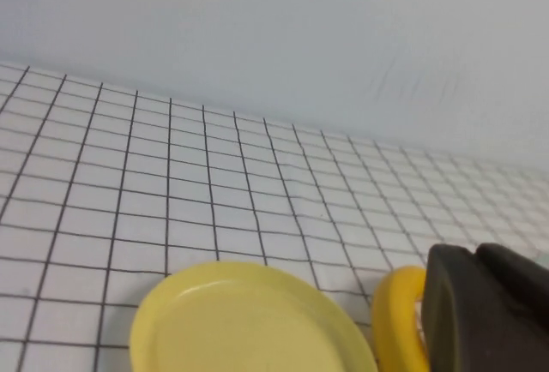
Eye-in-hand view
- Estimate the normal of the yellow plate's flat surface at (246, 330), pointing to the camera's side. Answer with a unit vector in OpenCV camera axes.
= [0.27, -0.82, -0.50]
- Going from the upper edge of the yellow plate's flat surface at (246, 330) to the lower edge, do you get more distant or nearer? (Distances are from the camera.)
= Nearer.
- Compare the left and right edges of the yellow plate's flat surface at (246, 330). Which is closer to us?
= Left.
